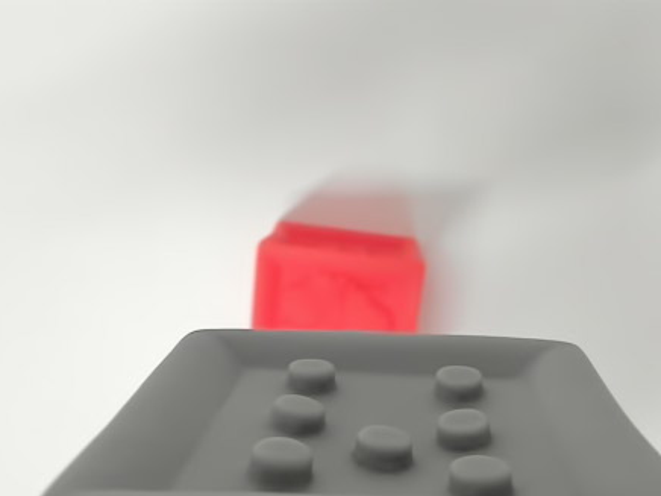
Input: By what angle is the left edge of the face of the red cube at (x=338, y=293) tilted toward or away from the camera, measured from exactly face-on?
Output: 5° away from the camera.
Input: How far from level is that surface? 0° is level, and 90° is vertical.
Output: 2°.
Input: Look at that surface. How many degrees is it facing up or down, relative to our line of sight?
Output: 15° down.
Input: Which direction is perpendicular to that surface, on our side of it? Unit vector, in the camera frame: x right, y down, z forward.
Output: (-0.09, 0.19, -0.98)
